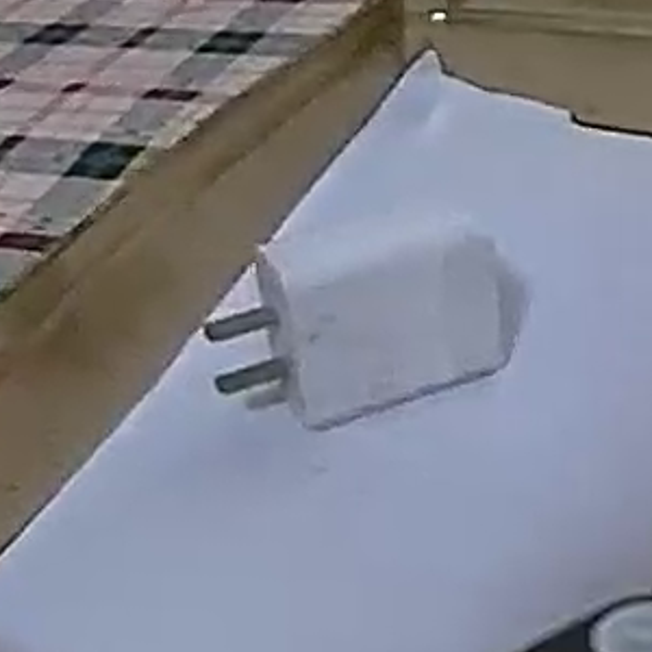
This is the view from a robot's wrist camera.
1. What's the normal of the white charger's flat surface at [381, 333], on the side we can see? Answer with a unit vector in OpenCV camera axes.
[0.32, 0.40, -0.86]
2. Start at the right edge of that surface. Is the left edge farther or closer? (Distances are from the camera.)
closer
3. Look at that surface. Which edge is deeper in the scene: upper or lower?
lower
